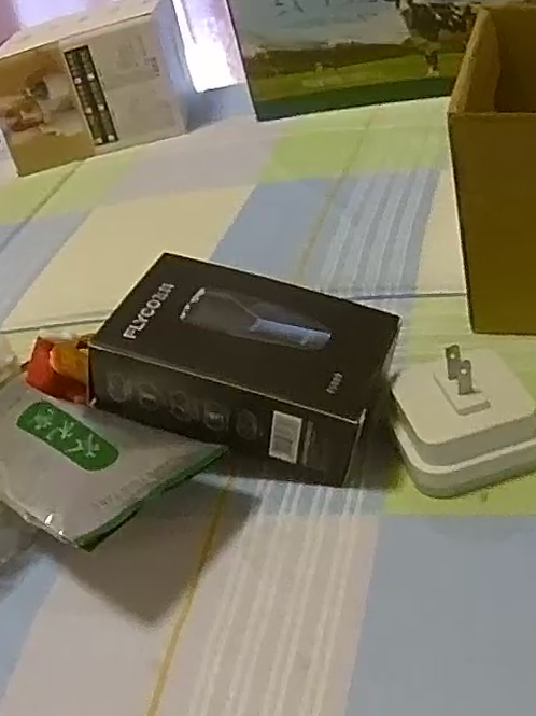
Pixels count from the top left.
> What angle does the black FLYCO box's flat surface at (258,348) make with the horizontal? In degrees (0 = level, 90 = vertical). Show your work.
Normal (right, down, forward): [0.06, -0.74, -0.67]
Up: [-0.22, -0.79, -0.57]
Result: 18°.
